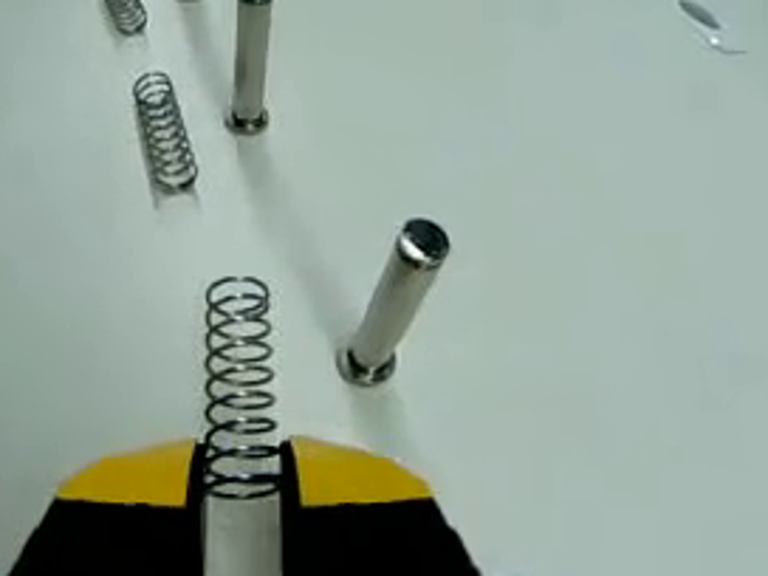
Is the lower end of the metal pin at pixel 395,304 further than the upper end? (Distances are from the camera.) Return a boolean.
True
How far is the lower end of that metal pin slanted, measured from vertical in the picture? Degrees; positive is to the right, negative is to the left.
-27
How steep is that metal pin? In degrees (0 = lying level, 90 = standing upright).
89°
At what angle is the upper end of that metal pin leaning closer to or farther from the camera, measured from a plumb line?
Farther by 1°
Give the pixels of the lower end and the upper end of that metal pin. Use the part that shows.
353,383 and 434,223
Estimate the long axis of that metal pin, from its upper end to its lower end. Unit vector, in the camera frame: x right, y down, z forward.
x=-0.24, y=0.55, z=0.80
